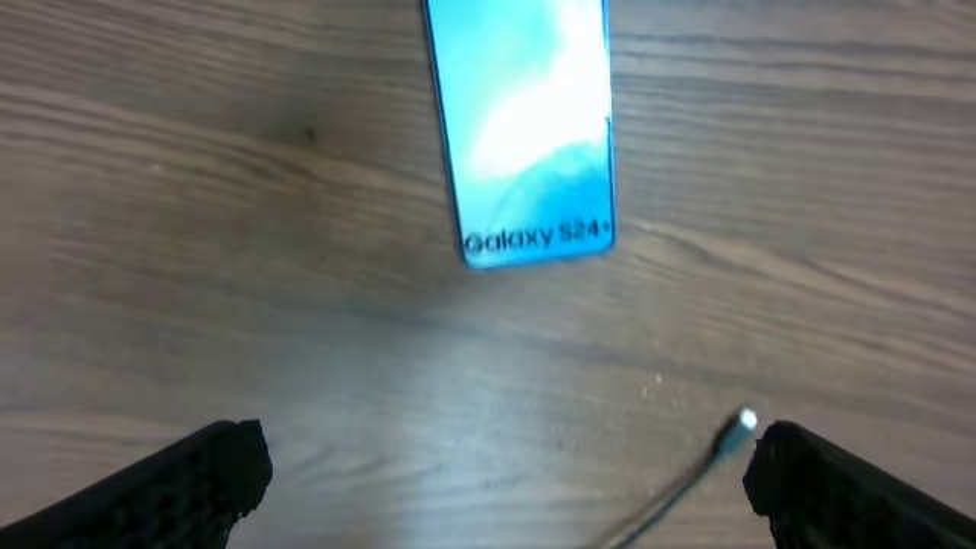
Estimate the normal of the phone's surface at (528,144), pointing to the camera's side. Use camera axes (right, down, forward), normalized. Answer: [0.04, 0.34, -0.94]
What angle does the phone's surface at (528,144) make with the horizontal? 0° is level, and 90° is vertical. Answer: 1°.
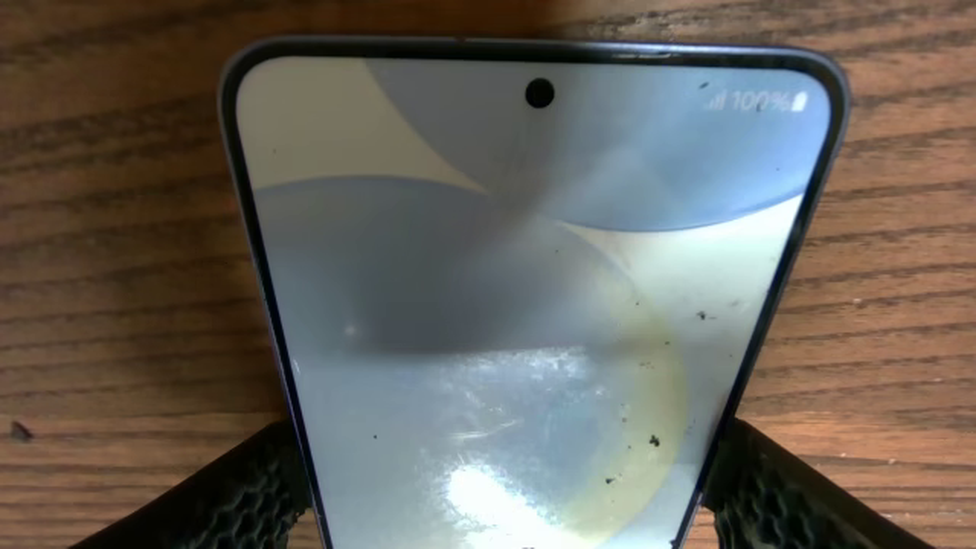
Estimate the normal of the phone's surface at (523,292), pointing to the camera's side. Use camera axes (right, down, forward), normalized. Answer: [0.02, 0.46, -0.89]
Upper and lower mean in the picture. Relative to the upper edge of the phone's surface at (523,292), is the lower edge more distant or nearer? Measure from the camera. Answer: More distant.
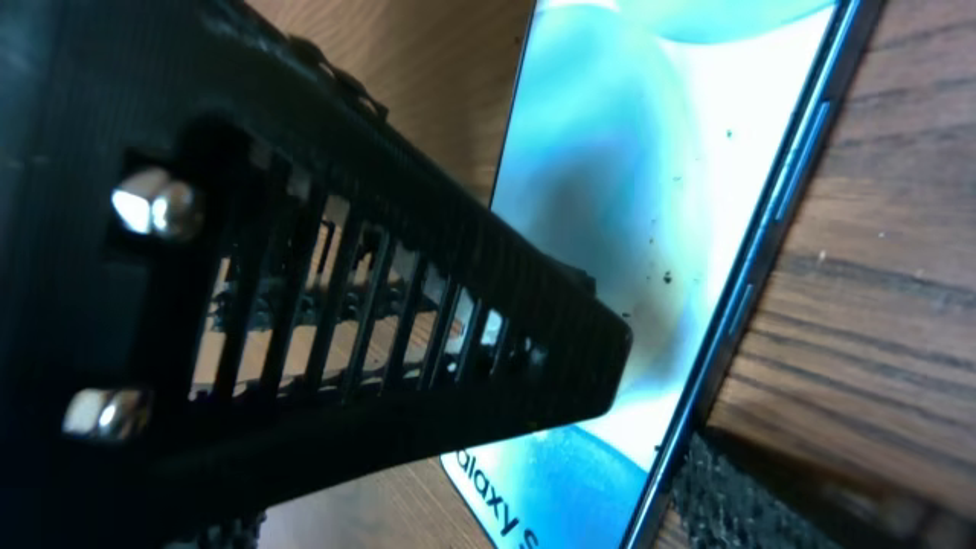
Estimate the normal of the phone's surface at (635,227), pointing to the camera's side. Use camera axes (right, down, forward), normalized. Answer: [-0.81, -0.01, -0.59]
